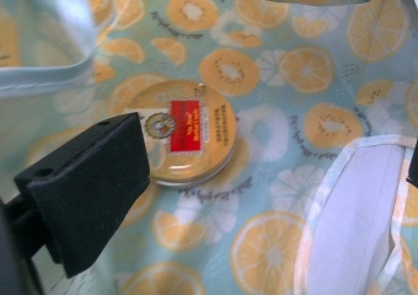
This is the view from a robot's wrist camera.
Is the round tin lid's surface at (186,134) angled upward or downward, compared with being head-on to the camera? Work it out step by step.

Normal (right, down, forward): [0.00, -0.42, -0.91]
Result: upward

